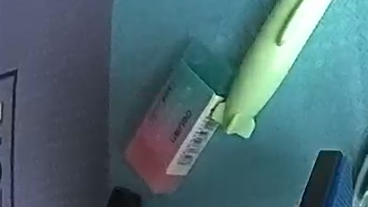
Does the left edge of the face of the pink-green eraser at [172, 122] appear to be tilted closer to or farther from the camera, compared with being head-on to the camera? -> farther
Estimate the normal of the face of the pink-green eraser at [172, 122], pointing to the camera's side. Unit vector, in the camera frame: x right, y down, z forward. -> (-0.65, -0.14, -0.75)
